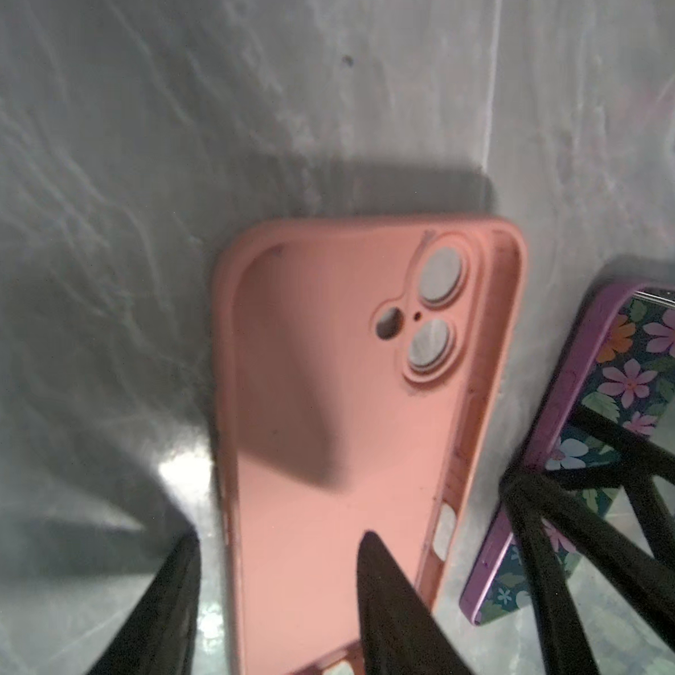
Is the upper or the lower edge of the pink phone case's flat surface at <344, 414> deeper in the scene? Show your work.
Normal (right, down, forward): (0.50, 0.38, -0.78)
Result: the lower edge

